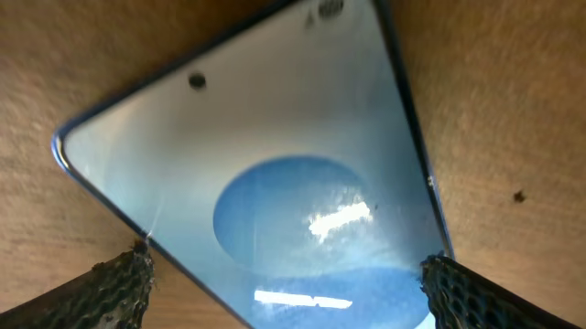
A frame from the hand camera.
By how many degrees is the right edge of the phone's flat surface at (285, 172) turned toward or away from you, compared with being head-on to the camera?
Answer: 3° away.
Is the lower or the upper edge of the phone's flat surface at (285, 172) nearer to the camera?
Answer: Upper.
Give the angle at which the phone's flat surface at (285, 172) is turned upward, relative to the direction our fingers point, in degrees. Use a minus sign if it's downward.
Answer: -4
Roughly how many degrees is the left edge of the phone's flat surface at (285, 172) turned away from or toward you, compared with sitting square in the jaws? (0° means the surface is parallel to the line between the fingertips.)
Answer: 4° toward.
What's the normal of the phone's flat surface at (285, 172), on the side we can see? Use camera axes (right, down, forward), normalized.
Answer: (0.07, 0.51, -0.86)
